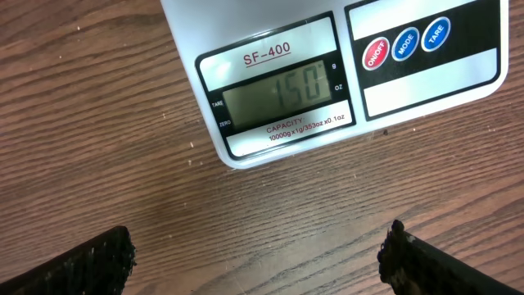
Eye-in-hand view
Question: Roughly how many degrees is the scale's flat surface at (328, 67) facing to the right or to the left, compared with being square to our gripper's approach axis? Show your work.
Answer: Normal (right, down, forward): (0.01, 0.32, -0.95)
Fingers: (0.01, -0.44, 0.90)
Result: Right by 1 degree.

